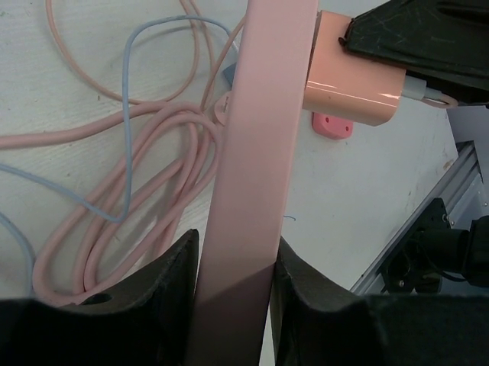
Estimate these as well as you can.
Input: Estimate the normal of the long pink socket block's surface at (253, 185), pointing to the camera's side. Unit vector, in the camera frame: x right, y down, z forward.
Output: x=0.05, y=-0.06, z=-1.00
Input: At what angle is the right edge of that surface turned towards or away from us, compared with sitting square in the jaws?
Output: 3 degrees away from us
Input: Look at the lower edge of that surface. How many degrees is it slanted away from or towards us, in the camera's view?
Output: 3 degrees towards us
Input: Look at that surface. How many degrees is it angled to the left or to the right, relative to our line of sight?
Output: 5 degrees to the right
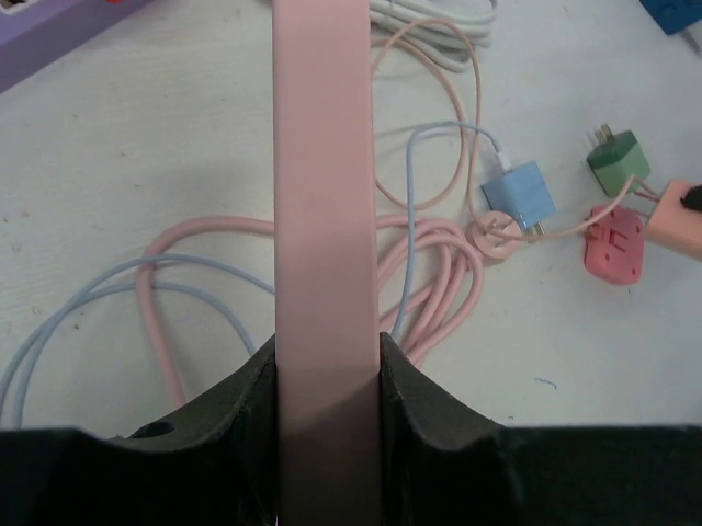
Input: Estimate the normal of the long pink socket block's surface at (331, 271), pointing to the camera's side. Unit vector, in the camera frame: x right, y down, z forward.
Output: x=-0.01, y=-0.07, z=-1.00
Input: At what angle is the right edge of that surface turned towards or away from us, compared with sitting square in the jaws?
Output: 1 degree towards us
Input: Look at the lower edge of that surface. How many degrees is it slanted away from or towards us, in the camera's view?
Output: 3 degrees towards us
